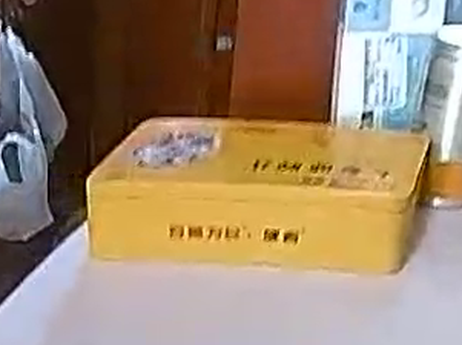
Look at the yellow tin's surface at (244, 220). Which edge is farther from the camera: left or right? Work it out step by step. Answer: Normal (right, down, forward): (-0.24, 0.23, -0.94)
Result: left
